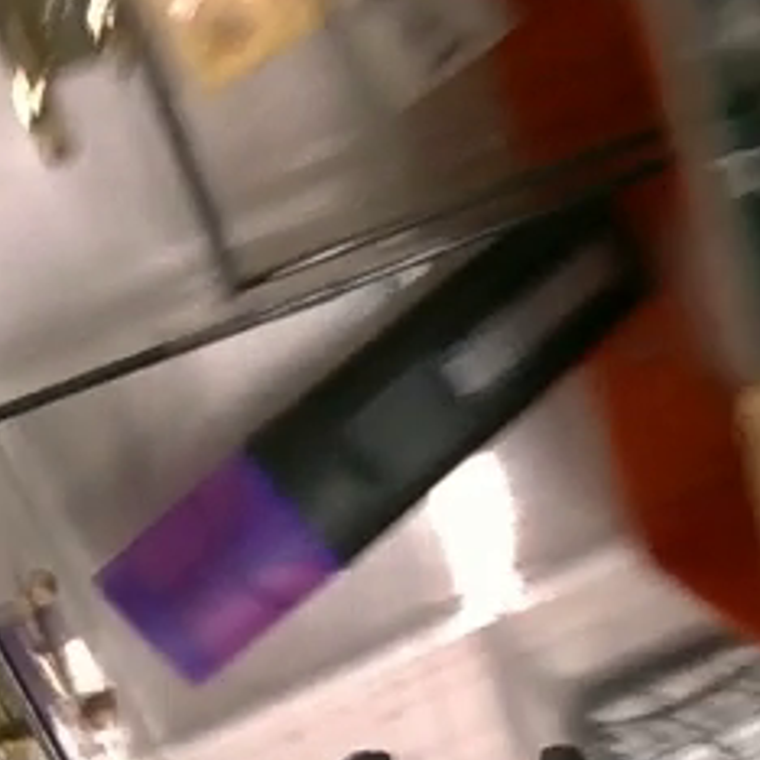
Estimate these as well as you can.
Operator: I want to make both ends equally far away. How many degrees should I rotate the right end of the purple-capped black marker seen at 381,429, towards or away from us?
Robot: Turn it 10° towards us
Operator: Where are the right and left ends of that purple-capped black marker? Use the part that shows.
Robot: 621,223 and 142,635
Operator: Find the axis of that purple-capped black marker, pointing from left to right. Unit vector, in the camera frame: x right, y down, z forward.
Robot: (0.75, -0.63, 0.19)
